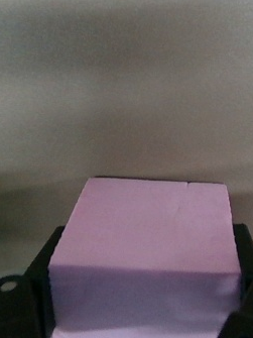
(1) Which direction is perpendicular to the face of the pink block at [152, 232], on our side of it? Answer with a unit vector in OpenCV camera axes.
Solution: (-0.01, -0.90, -0.44)
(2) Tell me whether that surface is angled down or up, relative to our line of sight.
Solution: Up
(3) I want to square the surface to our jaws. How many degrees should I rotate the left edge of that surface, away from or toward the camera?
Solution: Turn it away from the camera by 3 degrees
